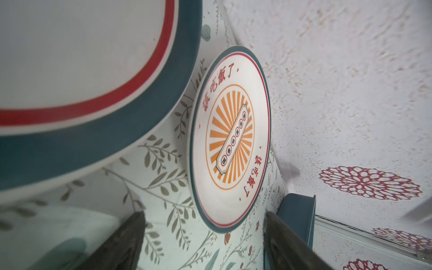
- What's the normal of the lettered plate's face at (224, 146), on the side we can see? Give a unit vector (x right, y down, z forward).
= [0.82, 0.08, -0.57]
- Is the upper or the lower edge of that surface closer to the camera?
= The upper edge
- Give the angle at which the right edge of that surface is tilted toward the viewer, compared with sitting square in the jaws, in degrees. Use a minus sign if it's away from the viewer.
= -49
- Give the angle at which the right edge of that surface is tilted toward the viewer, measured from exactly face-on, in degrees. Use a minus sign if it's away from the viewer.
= -58
